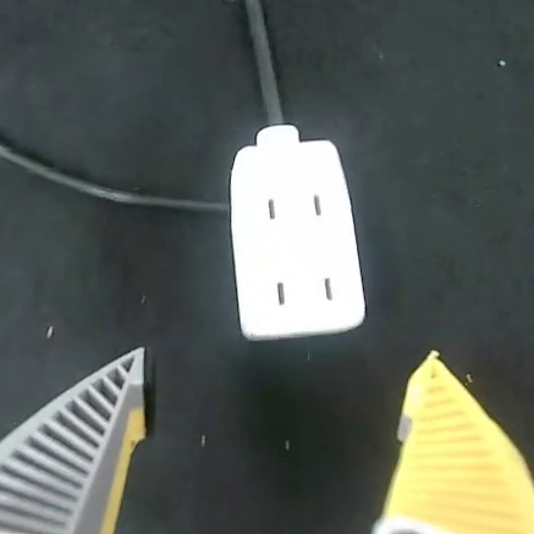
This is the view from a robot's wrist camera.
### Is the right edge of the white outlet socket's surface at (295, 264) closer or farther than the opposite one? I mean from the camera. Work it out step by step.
Normal (right, down, forward): (0.10, -0.16, -0.98)
Result: farther

